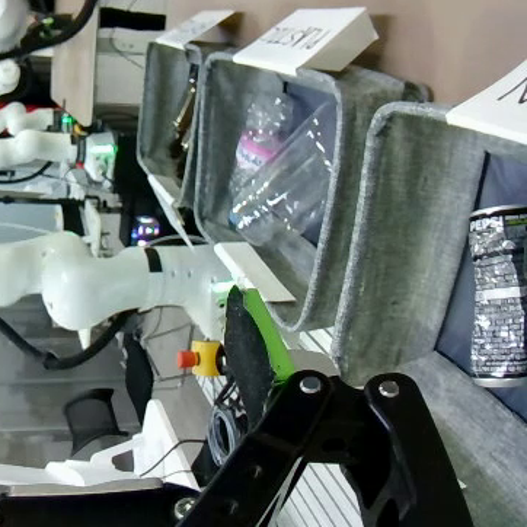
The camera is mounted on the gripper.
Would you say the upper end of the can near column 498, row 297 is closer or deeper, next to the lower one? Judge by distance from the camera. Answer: closer
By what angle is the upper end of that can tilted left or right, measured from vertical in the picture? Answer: right by 3°
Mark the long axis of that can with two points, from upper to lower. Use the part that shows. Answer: column 499, row 207 and column 488, row 386
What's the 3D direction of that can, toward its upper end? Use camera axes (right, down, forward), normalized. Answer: (-0.06, -0.98, -0.20)
